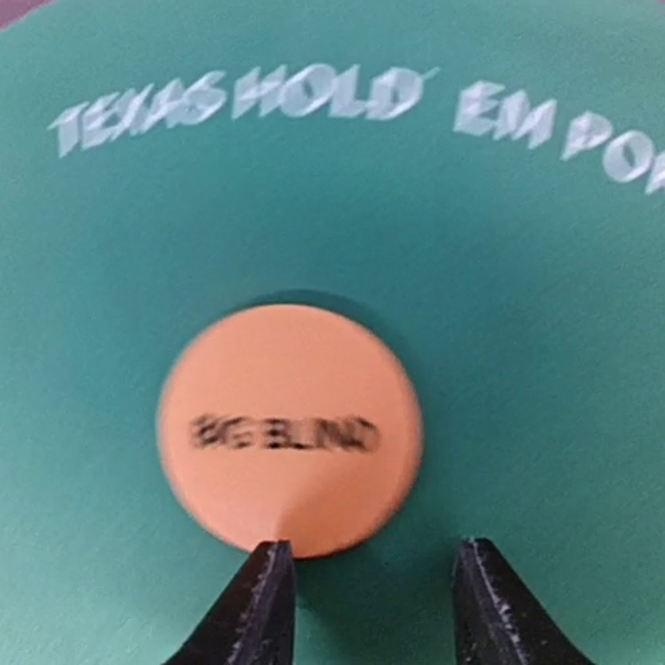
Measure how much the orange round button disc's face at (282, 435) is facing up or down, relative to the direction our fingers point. 33 degrees up
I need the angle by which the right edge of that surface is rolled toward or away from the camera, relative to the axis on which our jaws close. 1 degree toward
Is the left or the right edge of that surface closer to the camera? right
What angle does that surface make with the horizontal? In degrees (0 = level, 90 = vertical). 1 degree
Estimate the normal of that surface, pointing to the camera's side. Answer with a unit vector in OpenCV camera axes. [-0.09, -0.07, -0.99]
